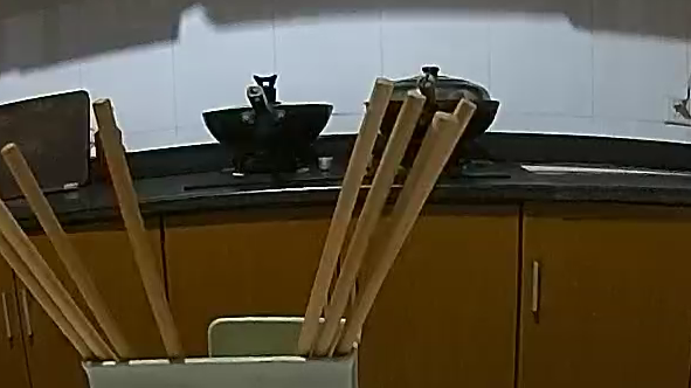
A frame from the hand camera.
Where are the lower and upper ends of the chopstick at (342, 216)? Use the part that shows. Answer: (302, 355) and (385, 78)
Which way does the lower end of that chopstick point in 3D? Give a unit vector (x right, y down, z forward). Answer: (-0.24, 0.85, 0.48)
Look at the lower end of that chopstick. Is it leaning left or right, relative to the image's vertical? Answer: left
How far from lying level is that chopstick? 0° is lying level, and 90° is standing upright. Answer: 61 degrees
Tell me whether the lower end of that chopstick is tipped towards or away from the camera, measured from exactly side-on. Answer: away
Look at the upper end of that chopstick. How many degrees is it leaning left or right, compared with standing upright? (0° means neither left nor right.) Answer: 17 degrees right
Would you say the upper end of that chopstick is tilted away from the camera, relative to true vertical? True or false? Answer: false
